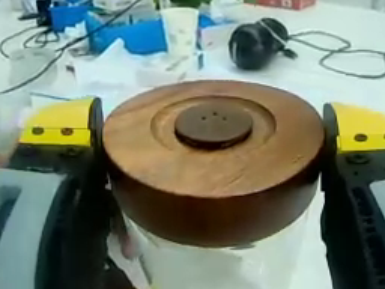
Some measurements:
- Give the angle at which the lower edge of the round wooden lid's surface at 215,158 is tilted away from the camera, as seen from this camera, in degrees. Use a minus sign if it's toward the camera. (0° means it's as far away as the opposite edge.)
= -47
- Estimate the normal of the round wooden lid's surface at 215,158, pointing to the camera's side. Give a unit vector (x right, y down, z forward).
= x=-0.02, y=-0.76, z=-0.65
